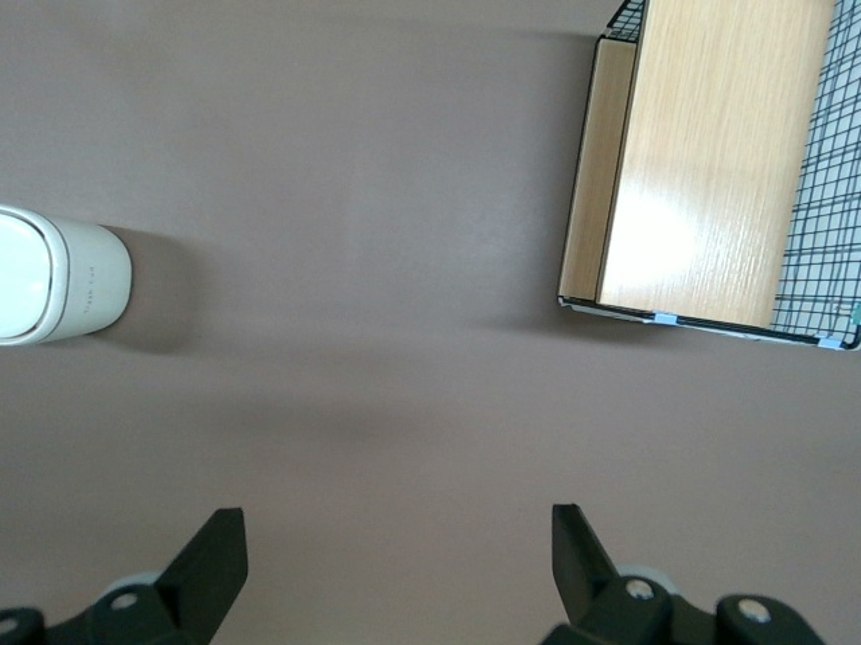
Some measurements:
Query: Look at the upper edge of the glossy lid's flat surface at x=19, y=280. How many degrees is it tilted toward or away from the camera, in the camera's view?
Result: 0°
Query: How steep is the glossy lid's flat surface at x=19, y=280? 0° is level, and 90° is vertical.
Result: 4°
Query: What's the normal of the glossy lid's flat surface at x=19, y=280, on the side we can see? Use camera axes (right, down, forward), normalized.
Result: x=0.06, y=0.07, z=-1.00
